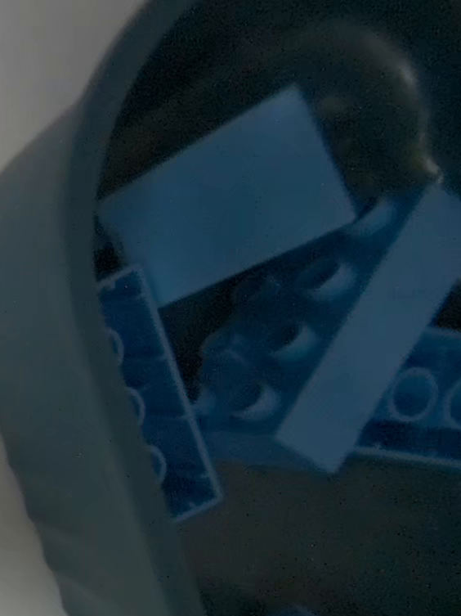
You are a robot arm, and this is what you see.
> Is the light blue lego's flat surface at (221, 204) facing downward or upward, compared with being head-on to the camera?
down
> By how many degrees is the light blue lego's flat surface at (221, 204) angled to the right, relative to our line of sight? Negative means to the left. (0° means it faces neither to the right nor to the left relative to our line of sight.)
2
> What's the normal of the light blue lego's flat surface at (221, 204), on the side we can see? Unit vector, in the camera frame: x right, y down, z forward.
x=0.04, y=0.33, z=-0.94
